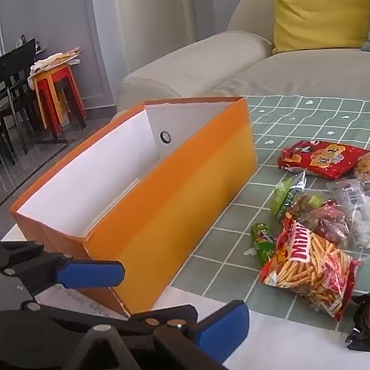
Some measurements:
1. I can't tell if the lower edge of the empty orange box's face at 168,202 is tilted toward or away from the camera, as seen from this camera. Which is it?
away from the camera
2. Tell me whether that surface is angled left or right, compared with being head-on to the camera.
right
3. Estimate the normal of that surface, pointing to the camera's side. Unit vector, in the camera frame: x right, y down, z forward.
(0.75, 0.10, -0.65)
